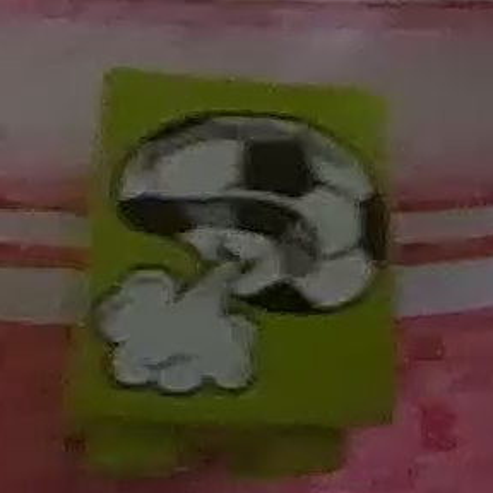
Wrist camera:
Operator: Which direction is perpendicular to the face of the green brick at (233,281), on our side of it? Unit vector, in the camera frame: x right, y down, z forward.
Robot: [0.21, -0.27, -0.94]
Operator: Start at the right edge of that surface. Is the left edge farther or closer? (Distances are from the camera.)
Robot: Closer
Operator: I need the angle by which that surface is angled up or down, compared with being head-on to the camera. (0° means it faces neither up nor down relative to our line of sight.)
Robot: Up by 14°
